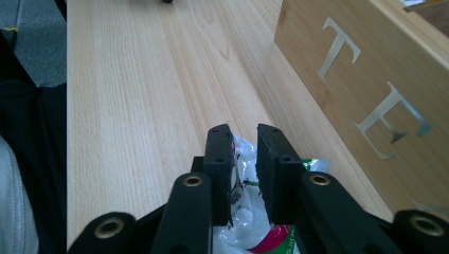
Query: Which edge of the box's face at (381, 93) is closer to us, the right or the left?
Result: The right edge.
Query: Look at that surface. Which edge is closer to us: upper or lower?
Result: The upper edge.
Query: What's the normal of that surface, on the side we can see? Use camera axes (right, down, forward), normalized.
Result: [-0.94, 0.29, -0.18]
